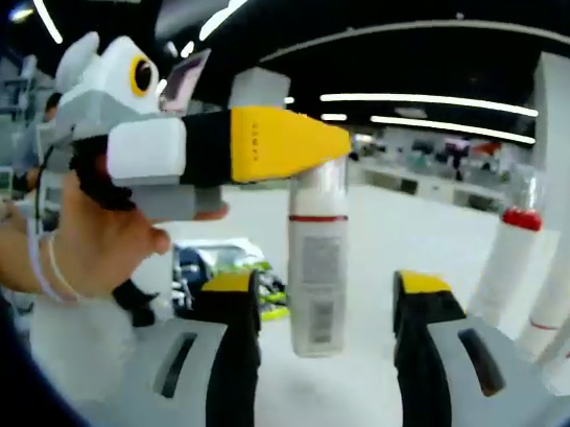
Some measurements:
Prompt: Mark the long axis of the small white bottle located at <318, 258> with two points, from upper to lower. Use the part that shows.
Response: <320, 157> and <317, 357>

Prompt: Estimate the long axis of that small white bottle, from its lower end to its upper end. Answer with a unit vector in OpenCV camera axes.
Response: x=0.01, y=-0.99, z=-0.14

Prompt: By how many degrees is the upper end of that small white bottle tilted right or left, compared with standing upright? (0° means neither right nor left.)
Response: left by 7°

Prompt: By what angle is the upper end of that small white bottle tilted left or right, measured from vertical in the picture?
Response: right by 1°

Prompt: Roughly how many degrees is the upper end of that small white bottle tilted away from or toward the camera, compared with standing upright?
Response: away from the camera by 8°

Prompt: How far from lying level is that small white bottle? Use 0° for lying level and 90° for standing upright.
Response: 79°

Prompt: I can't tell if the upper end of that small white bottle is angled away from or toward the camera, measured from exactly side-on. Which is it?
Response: toward the camera

